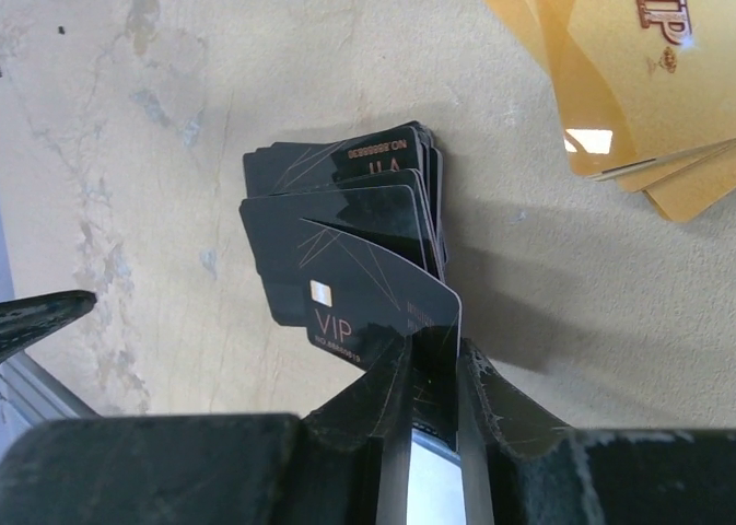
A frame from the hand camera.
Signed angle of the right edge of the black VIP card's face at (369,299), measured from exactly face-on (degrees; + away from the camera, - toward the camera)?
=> -51
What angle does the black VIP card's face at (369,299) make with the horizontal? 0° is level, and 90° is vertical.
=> 8 degrees.
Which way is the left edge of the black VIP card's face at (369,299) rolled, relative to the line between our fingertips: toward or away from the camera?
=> Away.
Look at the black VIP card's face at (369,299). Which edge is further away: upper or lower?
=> Lower.
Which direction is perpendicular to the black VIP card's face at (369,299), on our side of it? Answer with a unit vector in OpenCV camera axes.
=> (-0.75, 0.19, -0.63)
